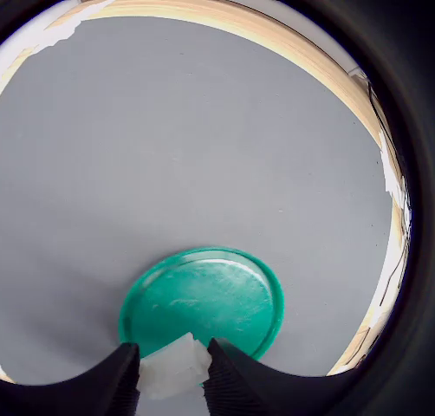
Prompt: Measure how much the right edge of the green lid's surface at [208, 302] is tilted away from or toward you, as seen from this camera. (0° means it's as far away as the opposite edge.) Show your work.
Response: Normal (right, down, forward): (0.20, -0.02, -0.98)
Result: 10° away

